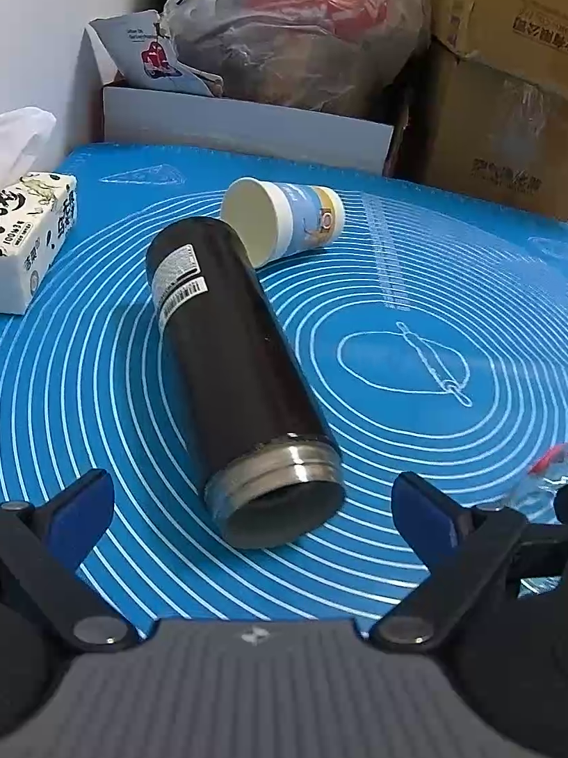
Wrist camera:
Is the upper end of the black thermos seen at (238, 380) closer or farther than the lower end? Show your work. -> Ends: upper (184, 218); lower (294, 542)
Axis, lower to upper (right, down, forward): [-0.31, -0.74, 0.60]
Result: Farther.
